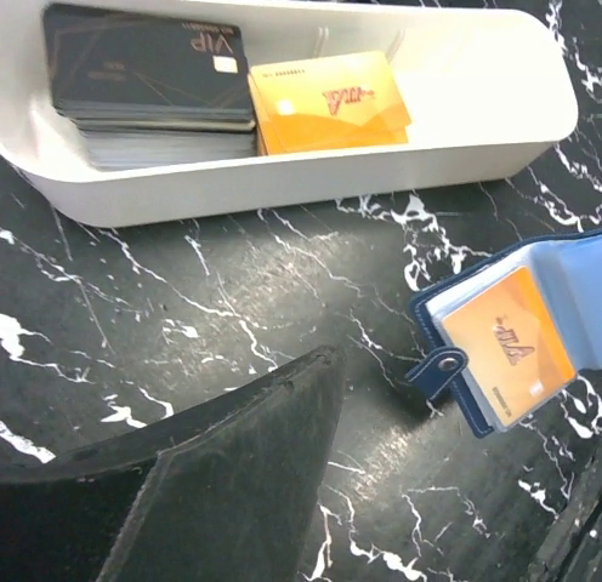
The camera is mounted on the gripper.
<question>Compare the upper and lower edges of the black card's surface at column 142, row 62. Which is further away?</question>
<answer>The upper edge.</answer>
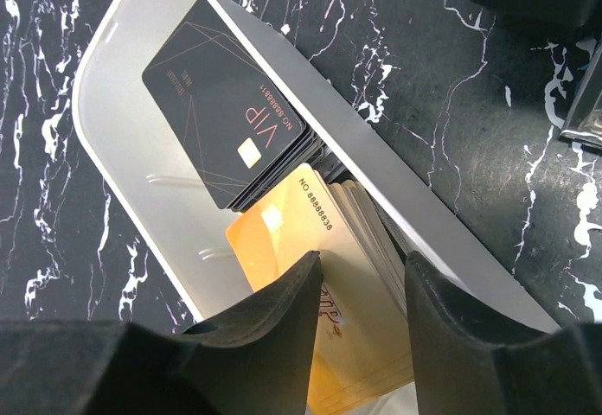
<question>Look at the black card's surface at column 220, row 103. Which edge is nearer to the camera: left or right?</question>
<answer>The right edge.</answer>
